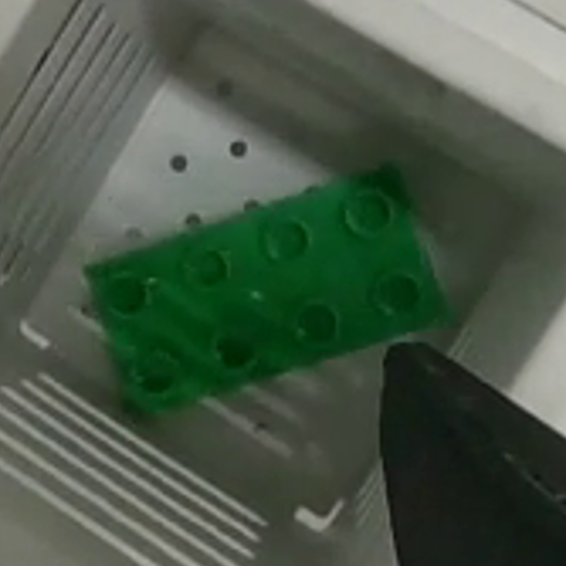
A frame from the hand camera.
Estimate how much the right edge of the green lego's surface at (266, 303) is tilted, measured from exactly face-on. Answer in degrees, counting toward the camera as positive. 7
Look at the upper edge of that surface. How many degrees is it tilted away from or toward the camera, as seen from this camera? 2 degrees toward
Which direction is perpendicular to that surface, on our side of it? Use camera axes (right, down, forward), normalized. [-0.11, 0.02, -0.99]
